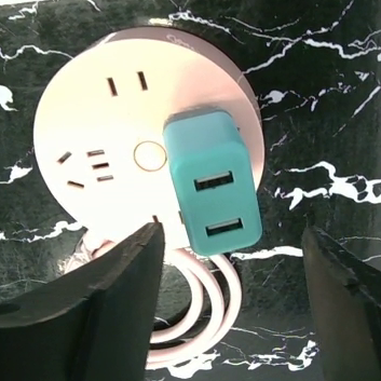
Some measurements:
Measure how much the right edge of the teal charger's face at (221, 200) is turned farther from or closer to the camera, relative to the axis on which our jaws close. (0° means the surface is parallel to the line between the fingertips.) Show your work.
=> Normal (right, down, forward): x=-0.01, y=0.43, z=-0.90
Line between the fingertips: x=0.99, y=0.01, z=-0.11
Result: 5 degrees farther
